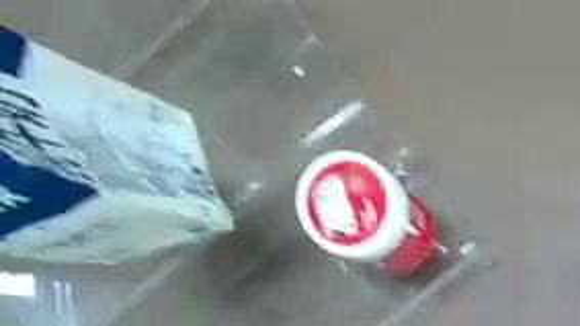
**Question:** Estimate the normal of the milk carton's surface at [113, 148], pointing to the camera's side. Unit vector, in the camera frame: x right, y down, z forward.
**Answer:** (0.81, -0.44, -0.39)

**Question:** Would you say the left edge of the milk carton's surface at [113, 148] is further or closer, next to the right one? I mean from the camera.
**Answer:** closer

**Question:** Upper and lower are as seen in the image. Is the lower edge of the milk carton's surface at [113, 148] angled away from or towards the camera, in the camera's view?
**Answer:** towards the camera

